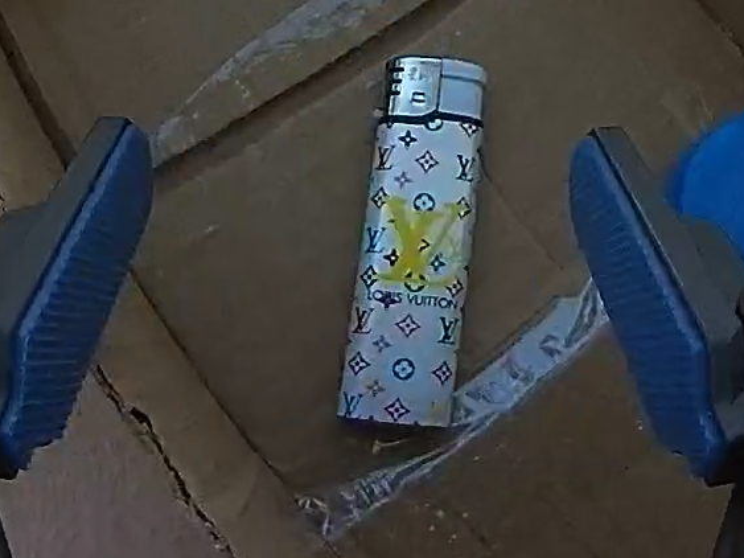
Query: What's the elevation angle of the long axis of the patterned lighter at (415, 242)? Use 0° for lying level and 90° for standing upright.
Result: 1°.
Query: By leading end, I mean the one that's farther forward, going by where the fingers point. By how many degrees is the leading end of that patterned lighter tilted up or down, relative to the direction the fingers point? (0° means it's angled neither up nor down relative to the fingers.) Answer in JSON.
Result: {"direction": "up", "degrees": 42}
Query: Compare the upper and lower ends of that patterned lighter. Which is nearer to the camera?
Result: Lower.
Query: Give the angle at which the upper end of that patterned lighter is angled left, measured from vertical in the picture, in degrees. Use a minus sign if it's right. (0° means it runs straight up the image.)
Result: -5
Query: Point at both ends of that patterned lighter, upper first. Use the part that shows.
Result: (428, 57) and (399, 426)
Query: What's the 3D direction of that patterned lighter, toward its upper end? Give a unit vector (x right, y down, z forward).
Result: [0.09, -0.99, 0.13]
